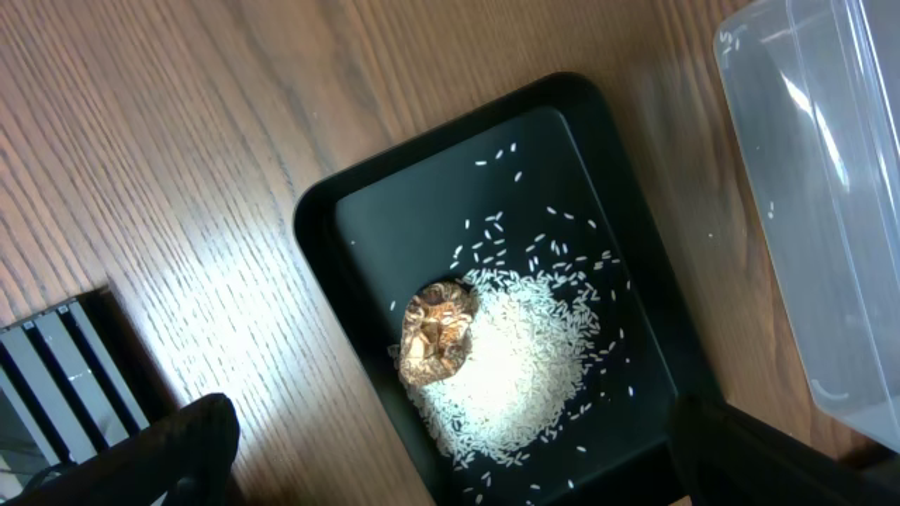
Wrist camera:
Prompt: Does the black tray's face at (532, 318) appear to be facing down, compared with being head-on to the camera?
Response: yes

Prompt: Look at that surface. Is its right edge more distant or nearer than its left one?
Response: more distant

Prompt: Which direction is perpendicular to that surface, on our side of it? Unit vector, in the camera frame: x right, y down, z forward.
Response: [0.10, 0.11, -0.99]

